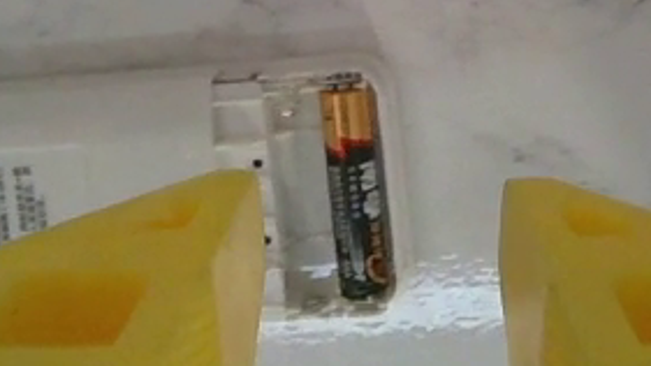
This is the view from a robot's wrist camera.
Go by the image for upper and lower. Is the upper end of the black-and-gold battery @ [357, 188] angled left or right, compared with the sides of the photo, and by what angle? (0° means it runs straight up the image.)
Left by 6°
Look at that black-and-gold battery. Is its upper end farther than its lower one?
No
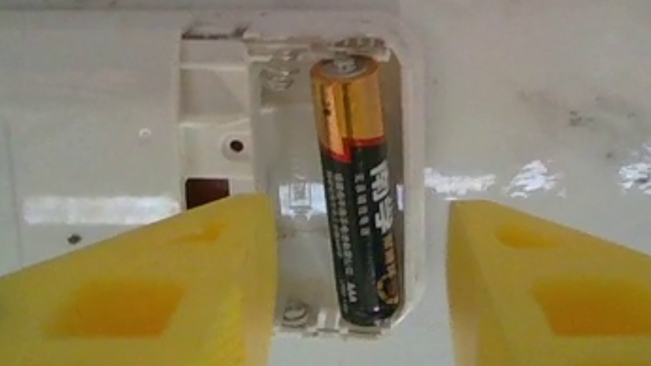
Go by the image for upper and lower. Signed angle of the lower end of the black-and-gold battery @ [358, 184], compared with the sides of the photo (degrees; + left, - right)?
-6
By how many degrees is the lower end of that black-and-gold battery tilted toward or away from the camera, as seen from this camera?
Away by 33°
